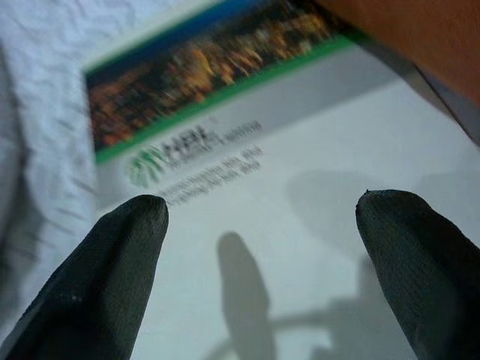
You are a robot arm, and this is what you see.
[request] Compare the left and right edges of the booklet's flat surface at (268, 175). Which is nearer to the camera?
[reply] Right
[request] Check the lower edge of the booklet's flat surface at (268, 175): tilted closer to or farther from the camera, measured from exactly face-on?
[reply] Closer
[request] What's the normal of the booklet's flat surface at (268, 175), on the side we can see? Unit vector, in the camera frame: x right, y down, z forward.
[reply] [-0.32, -0.29, -0.90]
